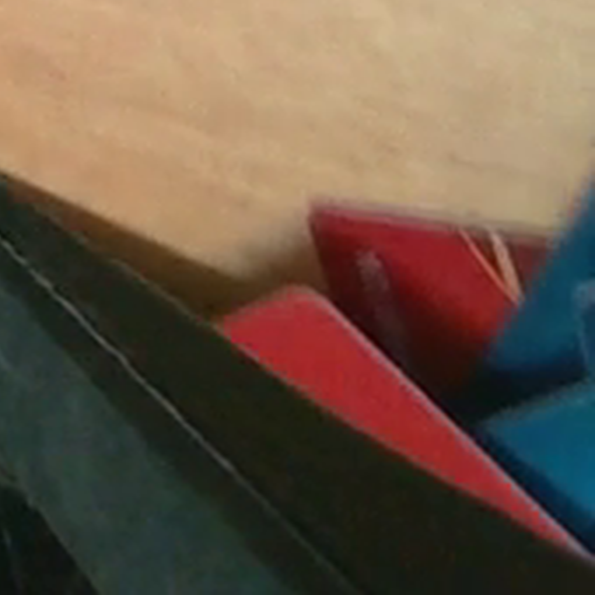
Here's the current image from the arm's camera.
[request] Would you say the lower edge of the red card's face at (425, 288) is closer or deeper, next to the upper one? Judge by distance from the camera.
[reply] Deeper
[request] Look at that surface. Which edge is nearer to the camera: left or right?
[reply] Right
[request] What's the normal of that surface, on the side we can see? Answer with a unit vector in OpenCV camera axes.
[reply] (-0.39, 0.59, -0.70)
